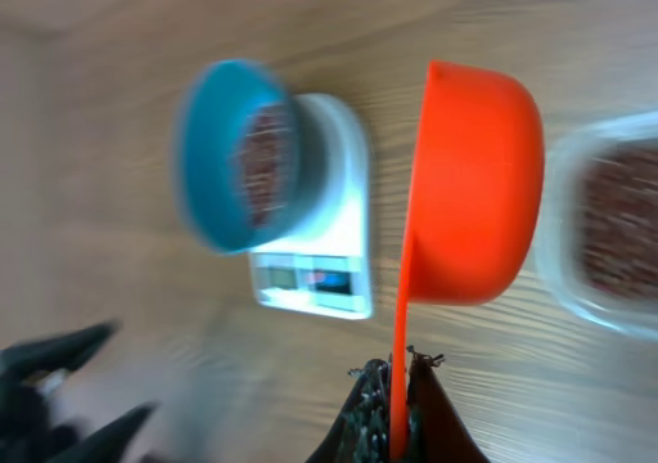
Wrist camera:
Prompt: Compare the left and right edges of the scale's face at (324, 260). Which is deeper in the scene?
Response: the left edge

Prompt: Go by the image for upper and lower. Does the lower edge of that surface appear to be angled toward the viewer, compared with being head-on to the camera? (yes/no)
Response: no

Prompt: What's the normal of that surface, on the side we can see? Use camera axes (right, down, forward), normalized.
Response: [-0.69, 0.15, -0.71]

